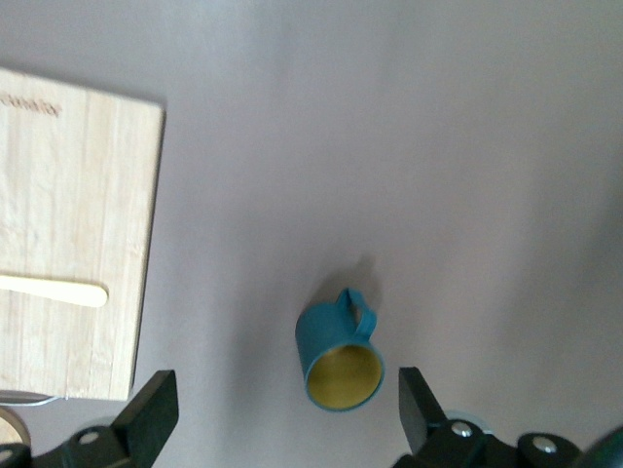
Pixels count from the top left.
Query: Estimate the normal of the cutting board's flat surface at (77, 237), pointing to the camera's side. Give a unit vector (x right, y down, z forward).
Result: [0.17, 0.30, -0.94]
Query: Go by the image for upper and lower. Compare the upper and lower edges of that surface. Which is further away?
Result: The lower edge.
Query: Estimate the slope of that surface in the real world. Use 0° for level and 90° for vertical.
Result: 2 deg.
